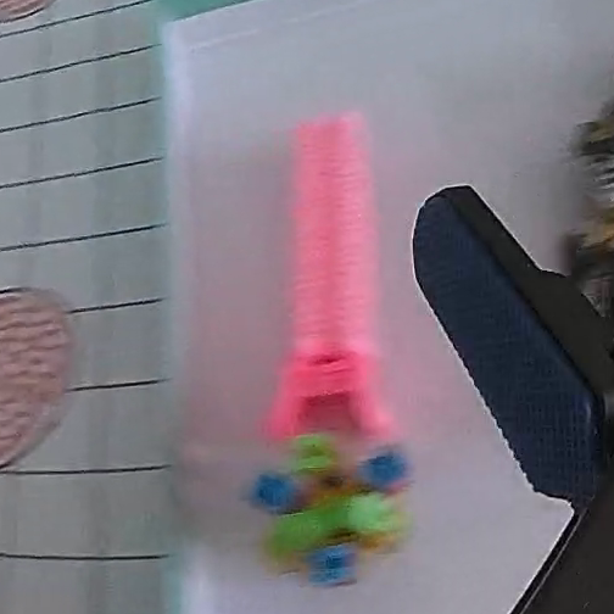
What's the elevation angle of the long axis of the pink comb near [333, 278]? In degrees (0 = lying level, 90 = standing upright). 1 degree
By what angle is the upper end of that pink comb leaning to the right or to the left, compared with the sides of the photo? 0 degrees
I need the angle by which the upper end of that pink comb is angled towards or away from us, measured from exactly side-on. away from us by 25 degrees
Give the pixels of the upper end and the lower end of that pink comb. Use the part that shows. [330, 114] and [328, 440]
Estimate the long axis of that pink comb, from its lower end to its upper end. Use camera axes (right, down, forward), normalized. x=0.01, y=-0.93, z=0.37
